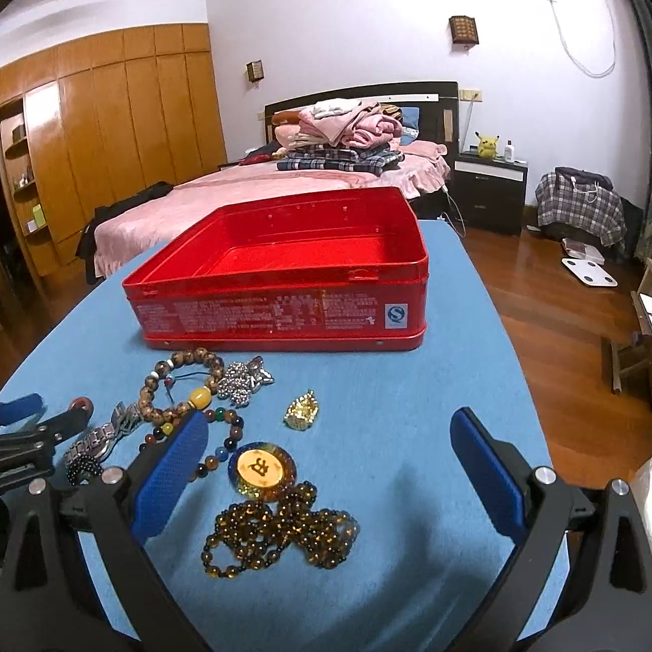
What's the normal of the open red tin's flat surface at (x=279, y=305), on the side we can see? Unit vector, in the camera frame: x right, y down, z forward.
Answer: (-0.13, 0.59, -0.80)
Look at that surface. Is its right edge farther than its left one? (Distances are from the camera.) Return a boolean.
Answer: false
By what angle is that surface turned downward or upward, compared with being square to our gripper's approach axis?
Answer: 22 degrees downward
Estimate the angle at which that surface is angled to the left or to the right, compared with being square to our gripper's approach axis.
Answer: 7 degrees to the left
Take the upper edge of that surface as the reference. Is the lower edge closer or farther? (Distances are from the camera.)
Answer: farther
